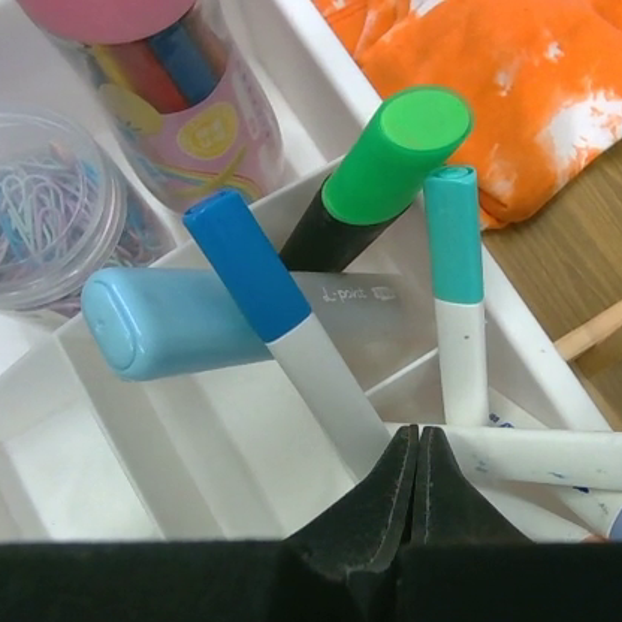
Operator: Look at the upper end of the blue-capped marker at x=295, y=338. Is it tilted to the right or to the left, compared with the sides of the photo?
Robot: Left
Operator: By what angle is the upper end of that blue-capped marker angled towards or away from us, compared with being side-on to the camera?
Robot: 21° towards
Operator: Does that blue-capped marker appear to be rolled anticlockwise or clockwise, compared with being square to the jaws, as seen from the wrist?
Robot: Anticlockwise
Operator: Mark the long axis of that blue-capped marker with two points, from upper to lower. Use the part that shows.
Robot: x=205, y=199 and x=379, y=467
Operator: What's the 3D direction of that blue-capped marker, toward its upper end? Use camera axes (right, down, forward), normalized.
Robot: [-0.49, -0.81, -0.31]
